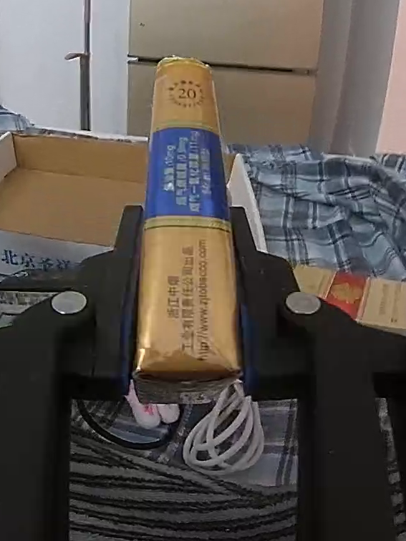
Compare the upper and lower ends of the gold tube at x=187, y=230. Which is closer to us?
The lower end
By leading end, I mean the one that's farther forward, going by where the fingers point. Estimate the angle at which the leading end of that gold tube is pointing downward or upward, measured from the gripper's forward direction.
Upward by 26 degrees
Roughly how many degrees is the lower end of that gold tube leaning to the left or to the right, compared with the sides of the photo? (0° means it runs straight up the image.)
To the right by 1 degree
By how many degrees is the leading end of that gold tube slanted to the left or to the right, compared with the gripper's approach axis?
0 degrees
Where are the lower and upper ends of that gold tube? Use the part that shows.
x=188, y=401 and x=185, y=58
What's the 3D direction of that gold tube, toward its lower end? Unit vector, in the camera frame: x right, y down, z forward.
[0.03, 0.89, -0.46]
